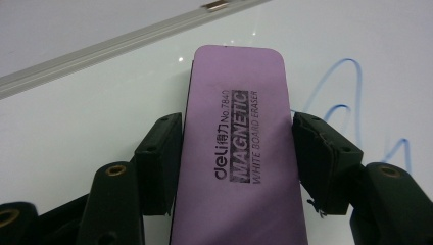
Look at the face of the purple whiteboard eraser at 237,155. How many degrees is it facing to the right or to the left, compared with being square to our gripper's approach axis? To the right by 3 degrees
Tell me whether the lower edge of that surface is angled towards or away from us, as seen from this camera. Towards us
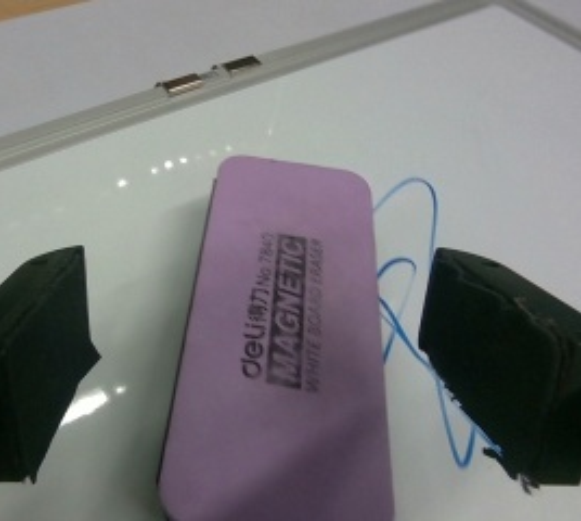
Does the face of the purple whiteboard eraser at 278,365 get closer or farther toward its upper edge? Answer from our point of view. Farther
